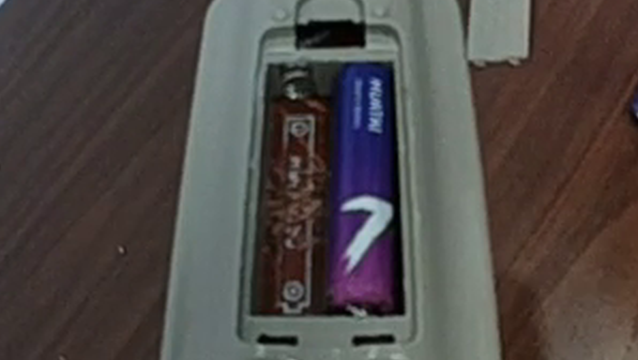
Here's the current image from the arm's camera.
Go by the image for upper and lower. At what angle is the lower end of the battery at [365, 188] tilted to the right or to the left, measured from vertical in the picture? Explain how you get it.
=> Ends: lower [366, 314]; upper [362, 63]
Result: right by 1°
